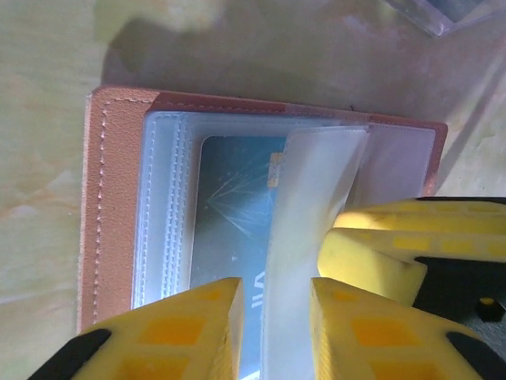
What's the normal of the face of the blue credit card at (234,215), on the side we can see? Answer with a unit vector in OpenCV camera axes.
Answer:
x=0.54, y=0.31, z=-0.78
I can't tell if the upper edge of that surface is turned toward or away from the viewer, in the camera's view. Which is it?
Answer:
toward the viewer
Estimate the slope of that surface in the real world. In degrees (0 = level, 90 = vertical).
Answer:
2°
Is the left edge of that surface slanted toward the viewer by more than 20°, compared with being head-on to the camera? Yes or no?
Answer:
yes
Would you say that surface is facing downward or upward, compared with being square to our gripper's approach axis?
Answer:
upward
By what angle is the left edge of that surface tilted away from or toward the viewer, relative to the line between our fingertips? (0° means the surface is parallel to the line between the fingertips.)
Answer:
toward the viewer by 36°
